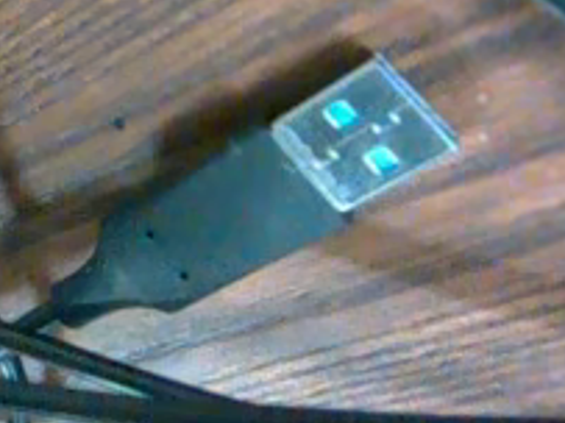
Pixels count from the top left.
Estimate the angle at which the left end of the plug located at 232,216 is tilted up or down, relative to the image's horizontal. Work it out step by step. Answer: Ends: left 55,311; right 432,108
Result: 28 degrees down.
